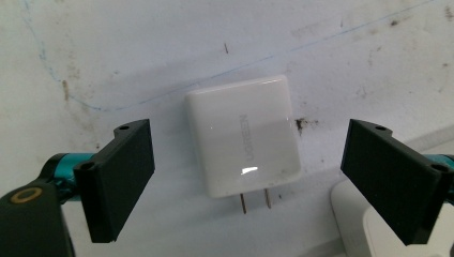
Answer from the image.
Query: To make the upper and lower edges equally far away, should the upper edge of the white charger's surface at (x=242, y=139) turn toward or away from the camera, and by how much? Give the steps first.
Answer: Normal (right, down, forward): x=0.04, y=0.09, z=-1.00
Result: Turn it away from the camera by 8°.
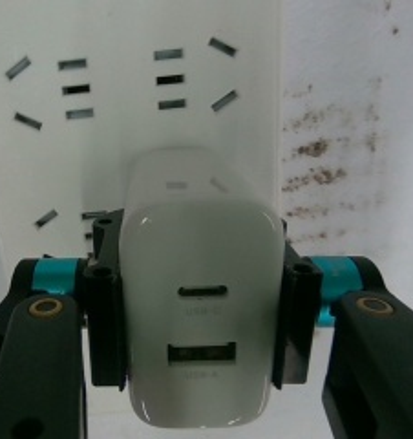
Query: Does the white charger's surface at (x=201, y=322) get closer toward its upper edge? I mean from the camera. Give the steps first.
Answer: Normal (right, down, forward): x=0.16, y=0.35, z=-0.92
Result: Yes.
